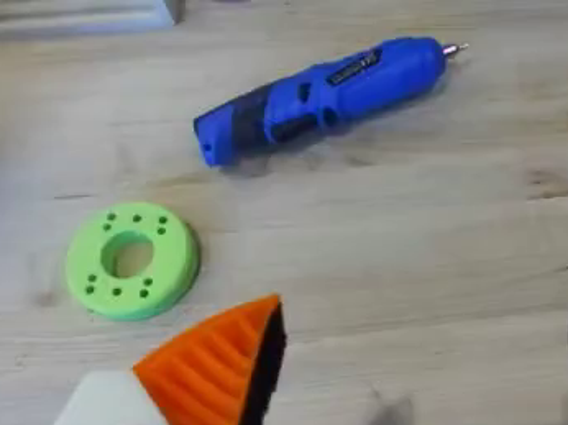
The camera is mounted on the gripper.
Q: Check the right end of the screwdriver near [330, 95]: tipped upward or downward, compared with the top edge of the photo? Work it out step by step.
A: Ends: right [461, 46]; left [197, 145]
Result: upward
